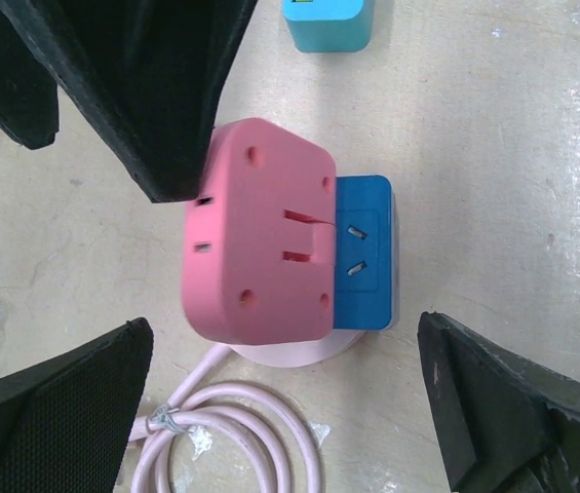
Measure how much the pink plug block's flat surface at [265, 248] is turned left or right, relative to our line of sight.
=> 45 degrees right
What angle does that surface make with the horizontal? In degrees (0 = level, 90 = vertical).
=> 65 degrees
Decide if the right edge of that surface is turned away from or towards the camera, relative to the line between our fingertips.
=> Away from the camera
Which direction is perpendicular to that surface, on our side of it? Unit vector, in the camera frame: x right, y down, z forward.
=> (0.74, -0.01, -0.67)
